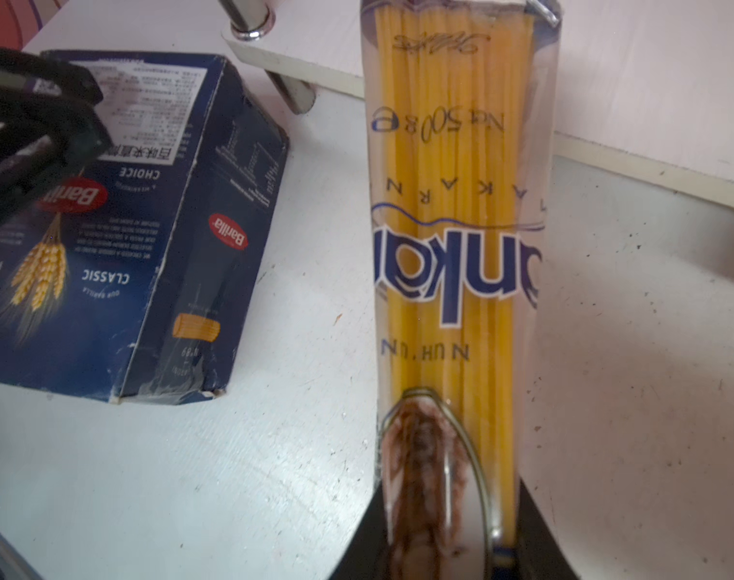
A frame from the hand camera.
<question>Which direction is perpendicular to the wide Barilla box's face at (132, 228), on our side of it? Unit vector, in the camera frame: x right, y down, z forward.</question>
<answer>(-0.28, -0.25, -0.93)</answer>
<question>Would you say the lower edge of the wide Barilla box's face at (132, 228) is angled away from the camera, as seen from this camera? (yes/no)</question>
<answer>no</answer>
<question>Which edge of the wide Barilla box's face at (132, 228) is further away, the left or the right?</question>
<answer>left</answer>
